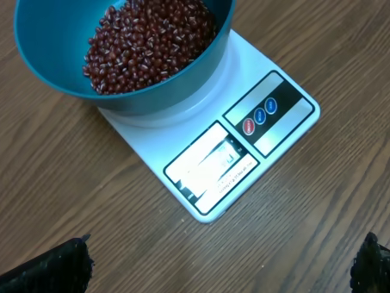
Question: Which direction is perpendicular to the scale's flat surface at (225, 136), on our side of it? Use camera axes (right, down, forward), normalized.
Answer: [-0.14, -0.25, -0.96]

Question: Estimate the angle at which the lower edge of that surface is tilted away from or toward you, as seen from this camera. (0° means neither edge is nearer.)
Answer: toward me by 17 degrees

